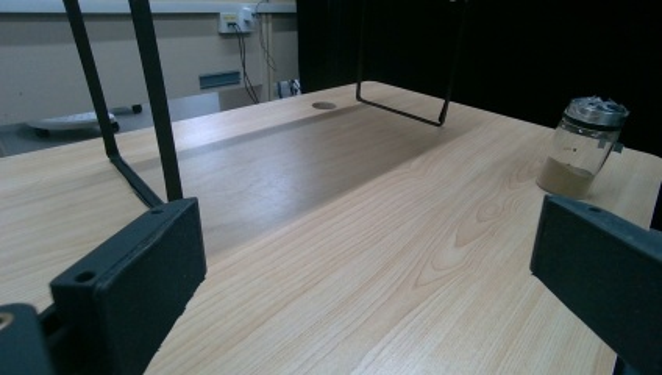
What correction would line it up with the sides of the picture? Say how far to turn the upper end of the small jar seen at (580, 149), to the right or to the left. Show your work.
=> Ends: upper (604, 98); lower (559, 195)
Result: Turn it left by 25 deg.
